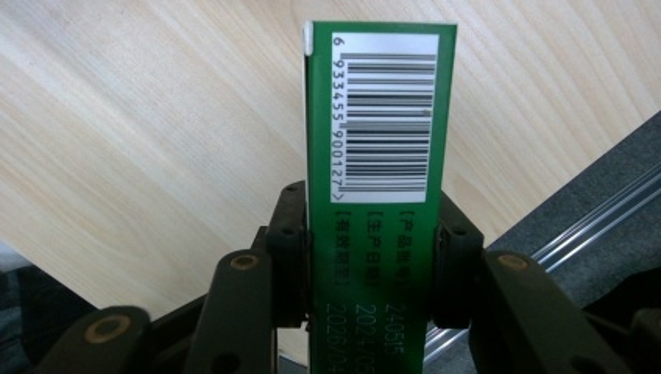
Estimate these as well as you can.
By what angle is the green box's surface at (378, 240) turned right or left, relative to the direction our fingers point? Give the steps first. Normal (right, down, forward): x=0.03, y=0.27, z=-0.96
Fingers: x=-0.01, y=-0.31, z=0.95
Result: 1° right
